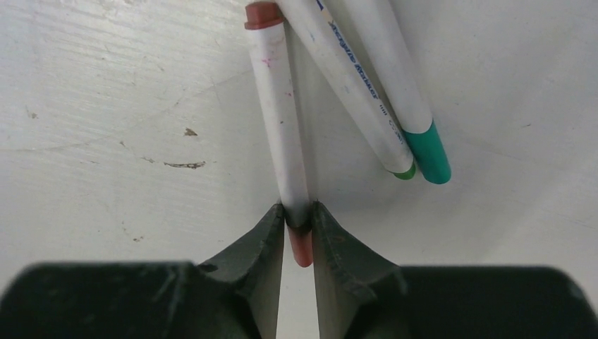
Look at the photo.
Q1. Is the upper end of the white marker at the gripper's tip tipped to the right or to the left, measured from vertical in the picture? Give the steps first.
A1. Ends: upper [259, 1]; lower [301, 226]
Result: to the left

